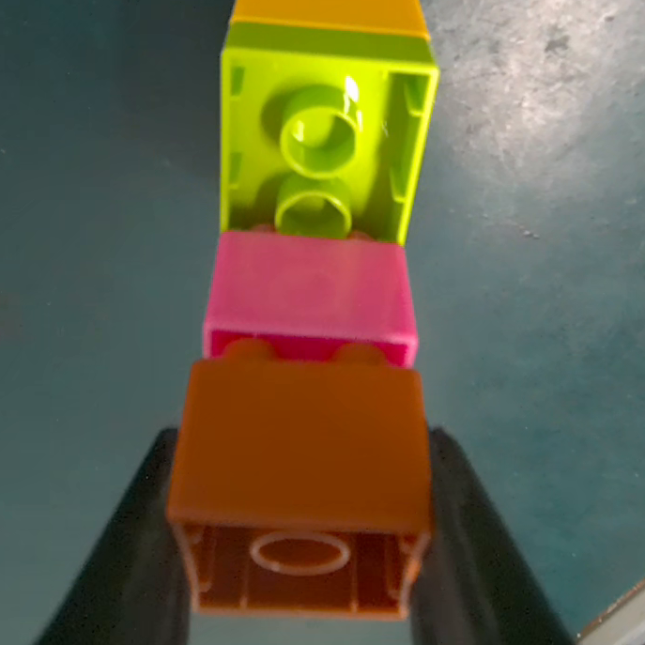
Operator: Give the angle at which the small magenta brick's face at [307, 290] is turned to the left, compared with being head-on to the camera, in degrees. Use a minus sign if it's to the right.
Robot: -3
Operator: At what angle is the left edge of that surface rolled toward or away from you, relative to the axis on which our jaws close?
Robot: toward by 3°
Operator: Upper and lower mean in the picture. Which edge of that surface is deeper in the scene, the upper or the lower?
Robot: upper
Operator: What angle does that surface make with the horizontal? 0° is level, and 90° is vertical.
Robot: 79°
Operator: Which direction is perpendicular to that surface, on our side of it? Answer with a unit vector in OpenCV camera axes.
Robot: [0.06, -0.49, -0.87]
